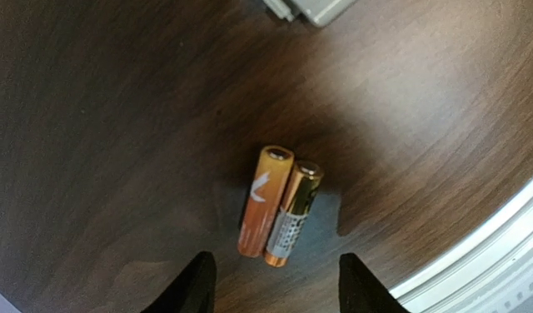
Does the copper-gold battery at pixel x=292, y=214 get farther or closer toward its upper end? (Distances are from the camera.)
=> closer
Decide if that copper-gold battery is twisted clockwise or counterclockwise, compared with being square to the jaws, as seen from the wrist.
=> CW
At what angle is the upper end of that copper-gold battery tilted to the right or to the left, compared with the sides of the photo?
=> 20° right
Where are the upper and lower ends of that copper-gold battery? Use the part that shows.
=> x=311, y=162 and x=273, y=266
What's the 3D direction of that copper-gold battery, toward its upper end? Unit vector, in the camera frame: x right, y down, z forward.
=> x=0.23, y=-0.86, z=-0.45
